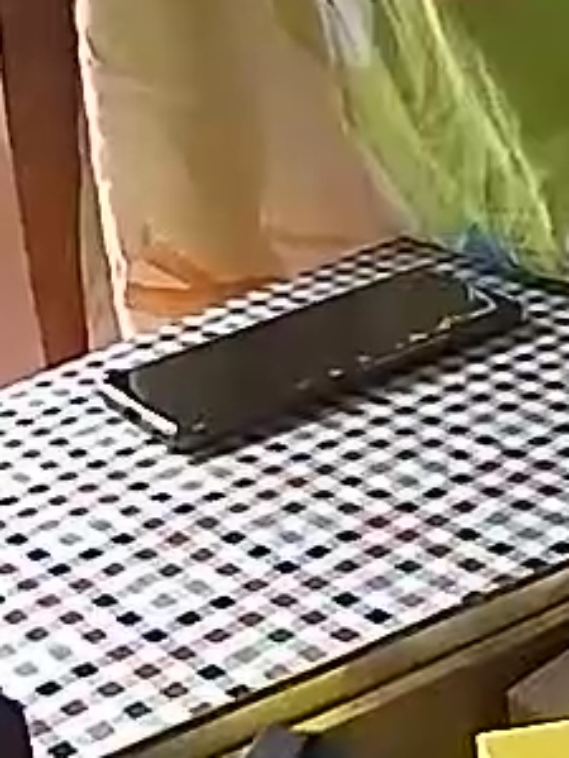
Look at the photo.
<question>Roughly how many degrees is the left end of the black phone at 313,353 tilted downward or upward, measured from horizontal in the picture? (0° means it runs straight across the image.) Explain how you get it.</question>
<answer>Ends: left 118,426; right 511,282
Result: 20° down</answer>
